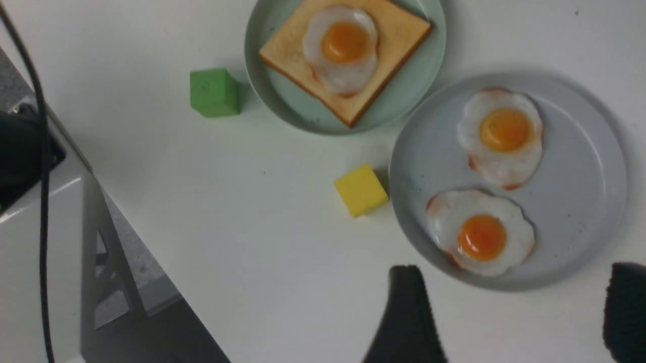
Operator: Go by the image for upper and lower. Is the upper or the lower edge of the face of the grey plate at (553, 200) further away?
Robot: upper
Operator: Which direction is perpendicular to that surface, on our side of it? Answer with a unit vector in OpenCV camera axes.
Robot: (-0.14, -0.19, -0.97)
